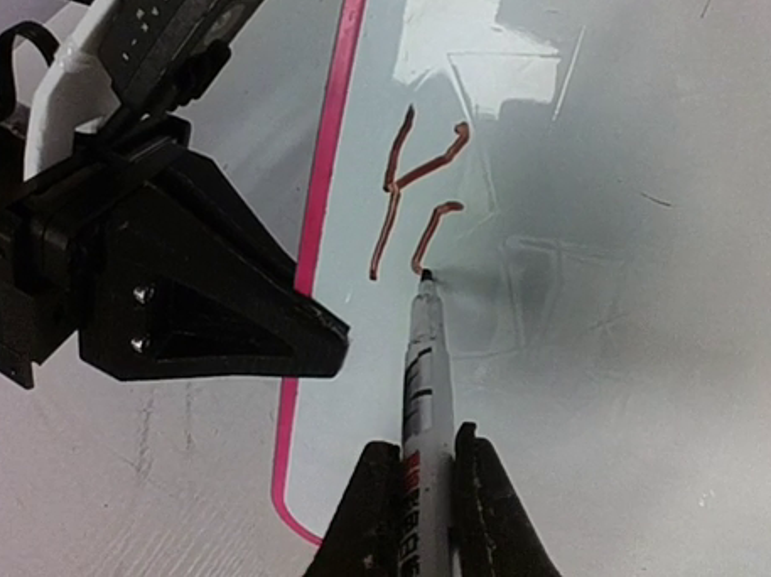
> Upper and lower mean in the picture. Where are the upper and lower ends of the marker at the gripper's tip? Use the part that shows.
(426, 270) and (430, 576)
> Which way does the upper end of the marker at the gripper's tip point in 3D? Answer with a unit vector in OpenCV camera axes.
(0.06, -0.40, 0.92)
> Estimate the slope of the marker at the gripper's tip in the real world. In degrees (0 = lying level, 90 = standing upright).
43 degrees.
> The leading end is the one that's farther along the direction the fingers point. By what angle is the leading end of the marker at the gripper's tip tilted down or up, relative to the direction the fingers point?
14 degrees down.
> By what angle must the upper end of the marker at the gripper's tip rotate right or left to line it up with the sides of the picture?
Turn it 1 degree right.
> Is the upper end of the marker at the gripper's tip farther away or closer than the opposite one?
Farther away.
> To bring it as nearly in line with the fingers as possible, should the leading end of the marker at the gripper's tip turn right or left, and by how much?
0 degrees.
